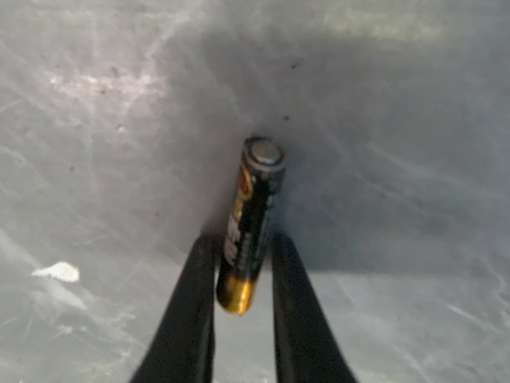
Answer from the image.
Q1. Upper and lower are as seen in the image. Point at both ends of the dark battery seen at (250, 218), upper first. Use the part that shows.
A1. (267, 138) and (231, 313)

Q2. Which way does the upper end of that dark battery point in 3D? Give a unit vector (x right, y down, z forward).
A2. [0.18, -0.76, -0.62]

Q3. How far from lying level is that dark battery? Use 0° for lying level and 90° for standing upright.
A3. 3°.

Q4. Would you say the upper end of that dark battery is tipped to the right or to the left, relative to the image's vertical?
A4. Right.

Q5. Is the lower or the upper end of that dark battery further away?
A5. Lower.

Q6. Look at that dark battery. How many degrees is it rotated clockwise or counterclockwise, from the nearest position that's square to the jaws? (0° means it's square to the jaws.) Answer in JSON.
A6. {"direction": "CW", "degrees": 10}

